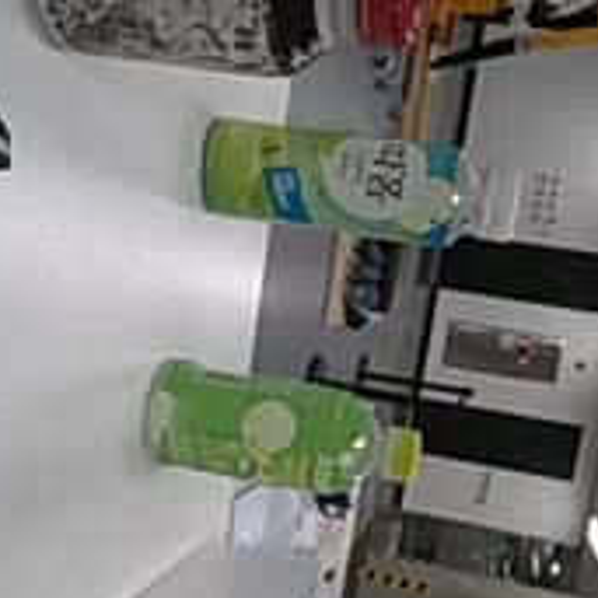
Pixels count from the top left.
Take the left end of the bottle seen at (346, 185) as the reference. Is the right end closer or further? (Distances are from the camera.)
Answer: closer
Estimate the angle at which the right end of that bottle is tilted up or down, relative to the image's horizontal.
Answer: down by 8 degrees
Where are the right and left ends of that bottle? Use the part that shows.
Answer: (487, 205) and (201, 165)
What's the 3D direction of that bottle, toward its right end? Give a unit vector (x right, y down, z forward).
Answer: (0.97, 0.15, -0.20)
